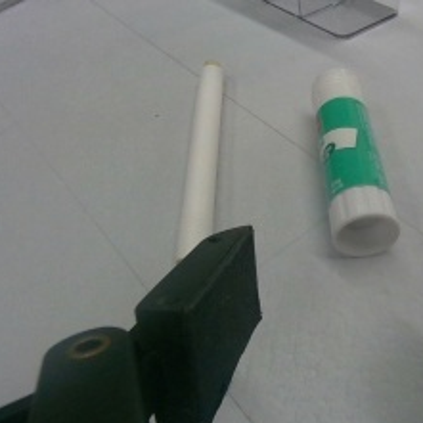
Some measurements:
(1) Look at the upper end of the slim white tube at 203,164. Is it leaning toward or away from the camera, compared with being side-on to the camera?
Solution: Away.
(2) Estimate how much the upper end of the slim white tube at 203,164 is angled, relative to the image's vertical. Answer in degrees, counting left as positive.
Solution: -6
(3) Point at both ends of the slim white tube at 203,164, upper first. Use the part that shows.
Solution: 214,62 and 192,262
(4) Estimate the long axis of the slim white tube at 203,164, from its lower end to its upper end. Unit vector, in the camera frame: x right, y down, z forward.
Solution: (0.06, -0.75, 0.66)
